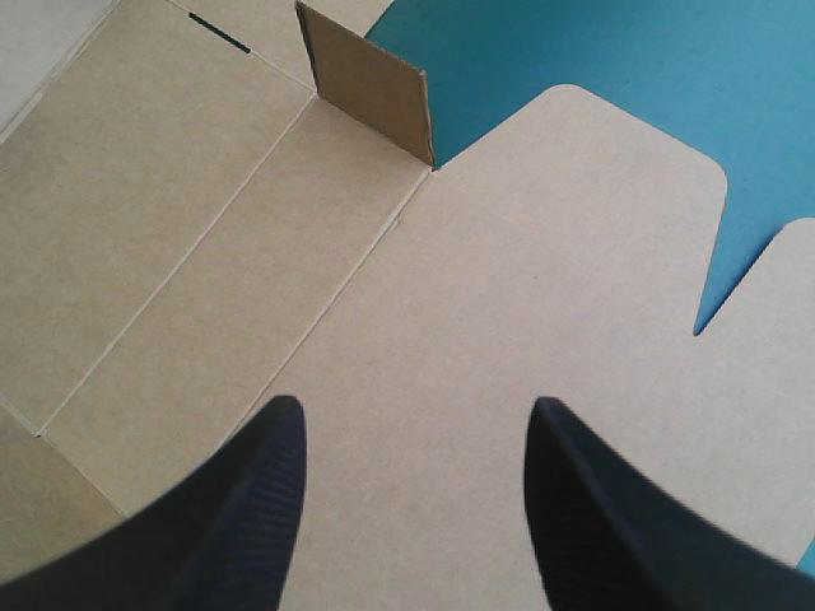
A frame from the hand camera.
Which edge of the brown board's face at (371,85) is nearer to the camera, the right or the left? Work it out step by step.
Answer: Normal (right, down, forward): x=-0.59, y=0.78, z=-0.23
Result: the right edge
